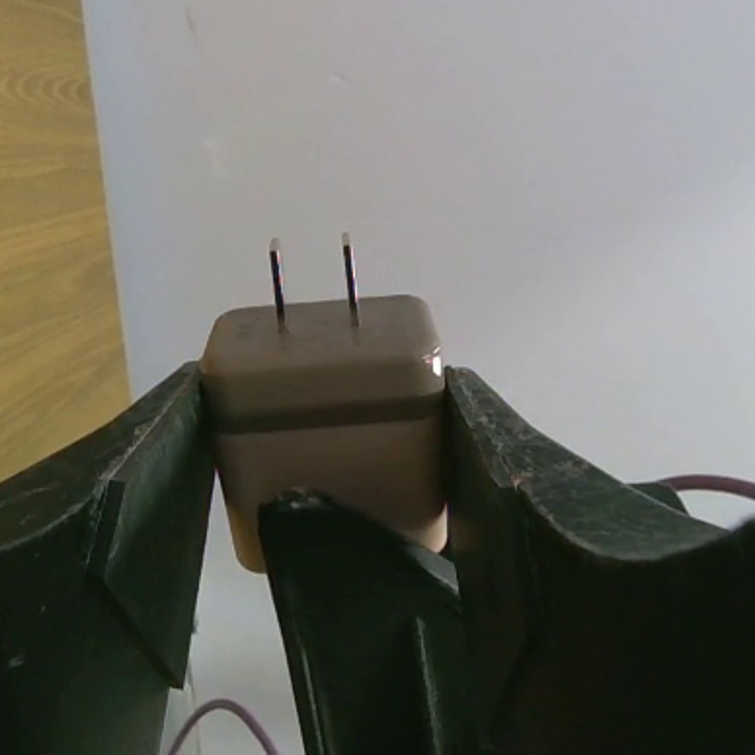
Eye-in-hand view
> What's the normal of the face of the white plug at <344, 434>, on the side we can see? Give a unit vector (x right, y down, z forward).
[0.00, 0.50, -0.87]
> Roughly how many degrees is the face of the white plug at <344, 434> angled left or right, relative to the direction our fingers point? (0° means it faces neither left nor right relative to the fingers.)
1° left.
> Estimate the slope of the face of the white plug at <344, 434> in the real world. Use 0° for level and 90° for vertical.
86°.
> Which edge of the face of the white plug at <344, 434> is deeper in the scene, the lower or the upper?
The lower edge.
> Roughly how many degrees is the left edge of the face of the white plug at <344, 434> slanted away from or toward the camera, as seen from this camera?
3° away from the camera.
